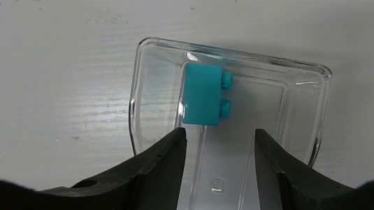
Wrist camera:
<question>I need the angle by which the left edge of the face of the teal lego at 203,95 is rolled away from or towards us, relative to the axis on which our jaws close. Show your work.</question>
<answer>Normal (right, down, forward): x=-0.17, y=0.06, z=-0.98
Line between the fingertips: x=0.99, y=0.00, z=-0.16
Result: 0 degrees.</answer>
